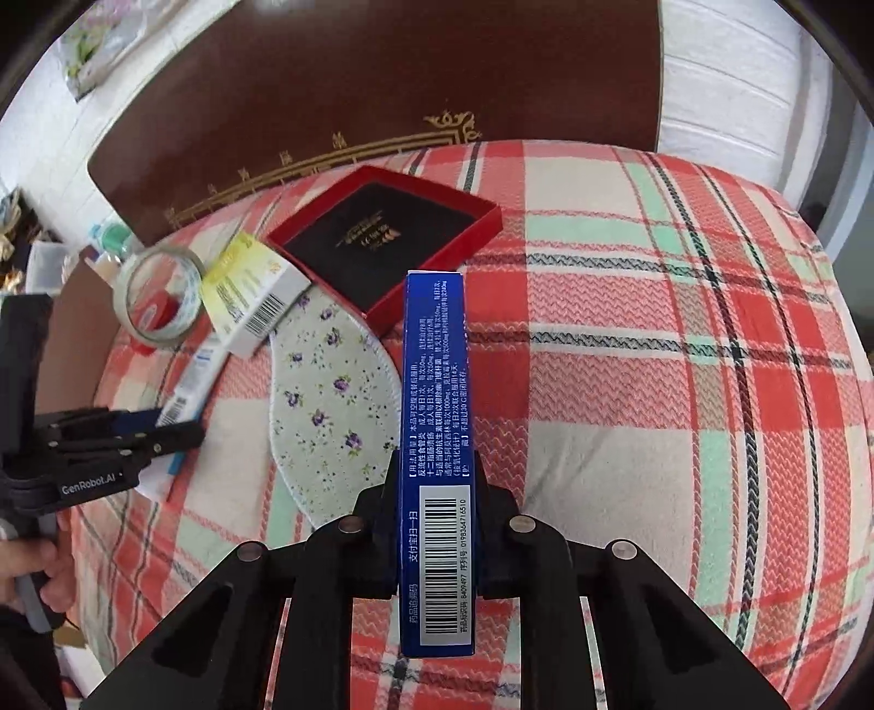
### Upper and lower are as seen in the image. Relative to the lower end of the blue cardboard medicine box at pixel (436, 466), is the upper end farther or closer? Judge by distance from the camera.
farther

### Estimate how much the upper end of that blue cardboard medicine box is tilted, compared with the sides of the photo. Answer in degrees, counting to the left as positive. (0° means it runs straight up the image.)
0

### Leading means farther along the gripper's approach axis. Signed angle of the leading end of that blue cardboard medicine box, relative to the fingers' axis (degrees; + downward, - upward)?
-53

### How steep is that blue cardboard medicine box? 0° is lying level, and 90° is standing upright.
6°

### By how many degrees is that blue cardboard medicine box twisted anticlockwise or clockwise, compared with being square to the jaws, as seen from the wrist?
1° anticlockwise

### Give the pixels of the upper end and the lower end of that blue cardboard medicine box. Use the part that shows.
(435, 270) and (438, 658)

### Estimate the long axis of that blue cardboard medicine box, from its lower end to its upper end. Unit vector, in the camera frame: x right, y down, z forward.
[-0.01, -0.91, 0.42]

